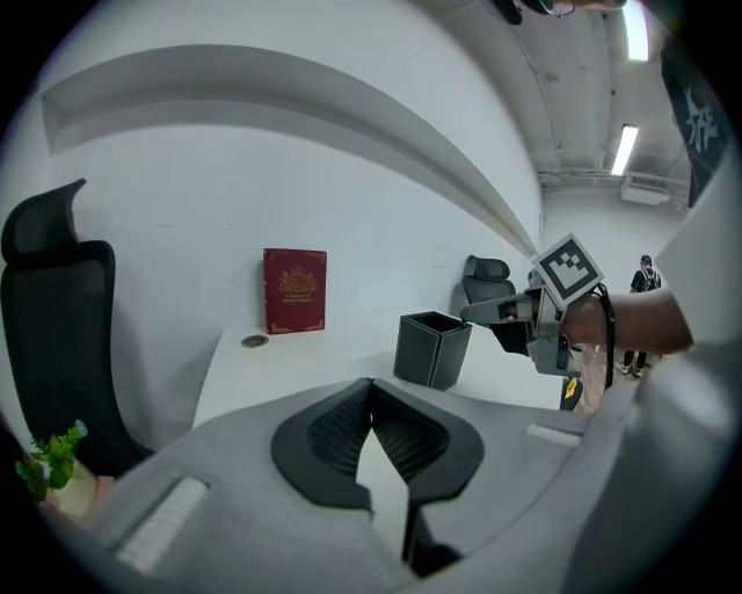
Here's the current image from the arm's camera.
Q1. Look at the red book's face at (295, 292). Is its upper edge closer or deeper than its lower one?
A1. closer

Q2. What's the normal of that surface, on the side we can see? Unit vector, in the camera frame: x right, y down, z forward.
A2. [0.48, 0.19, -0.86]

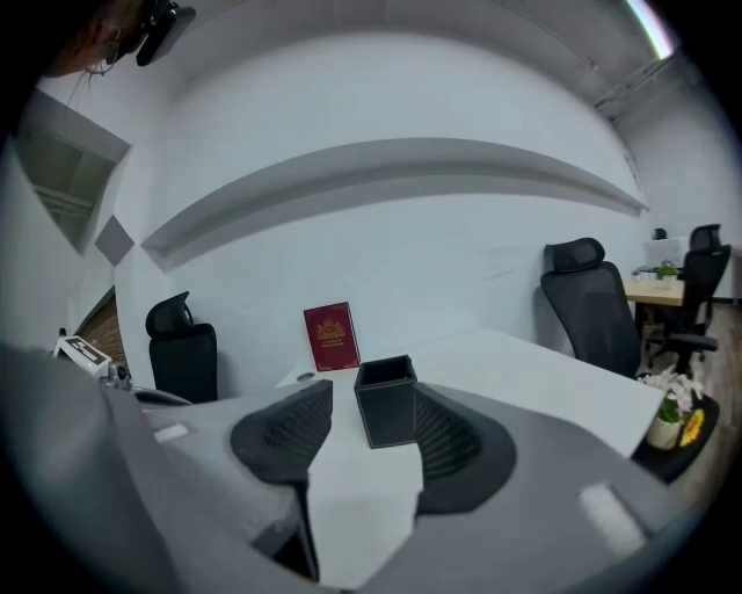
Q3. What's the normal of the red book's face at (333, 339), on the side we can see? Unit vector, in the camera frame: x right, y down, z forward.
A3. [-0.09, 0.02, -1.00]

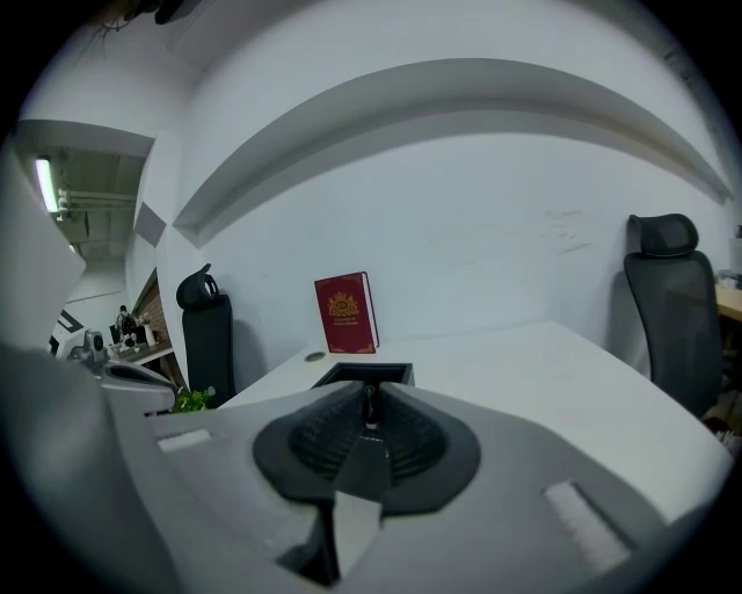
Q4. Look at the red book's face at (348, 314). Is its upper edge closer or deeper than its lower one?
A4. closer

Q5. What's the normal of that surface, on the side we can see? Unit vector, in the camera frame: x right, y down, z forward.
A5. [-0.37, 0.16, -0.92]

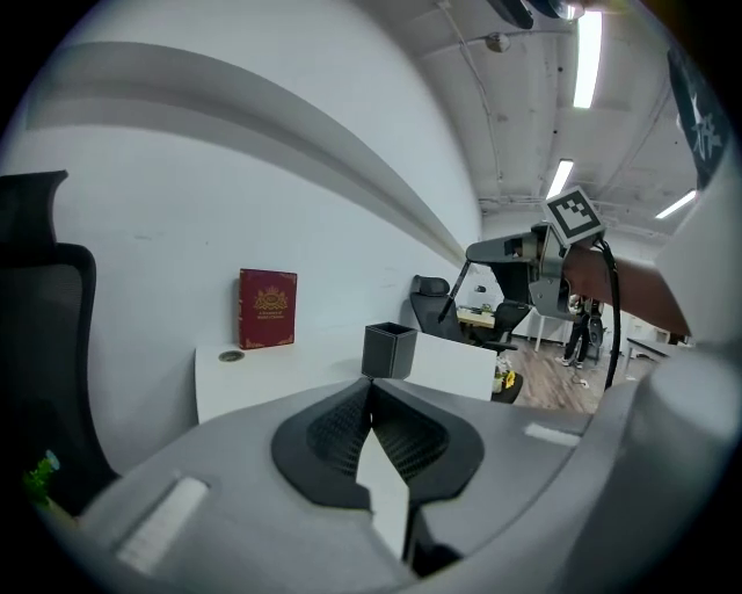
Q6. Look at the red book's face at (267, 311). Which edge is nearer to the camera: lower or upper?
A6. upper

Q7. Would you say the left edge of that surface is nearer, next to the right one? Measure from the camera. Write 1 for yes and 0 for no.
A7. 1

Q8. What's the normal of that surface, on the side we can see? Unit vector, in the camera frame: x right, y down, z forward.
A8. [0.71, 0.10, -0.70]

